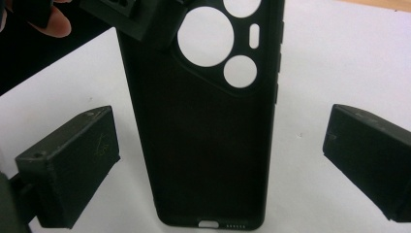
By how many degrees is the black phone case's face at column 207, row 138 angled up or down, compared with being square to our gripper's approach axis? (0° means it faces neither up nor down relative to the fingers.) 6° down
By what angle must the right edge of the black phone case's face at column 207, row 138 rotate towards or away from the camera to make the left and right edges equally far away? turn it 5° away from the camera
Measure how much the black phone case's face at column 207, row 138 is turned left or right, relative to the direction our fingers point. 5° left
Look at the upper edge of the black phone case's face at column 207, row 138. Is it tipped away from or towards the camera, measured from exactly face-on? towards the camera
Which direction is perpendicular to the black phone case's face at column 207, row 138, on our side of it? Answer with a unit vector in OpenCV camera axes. x=-0.09, y=0.41, z=-0.91
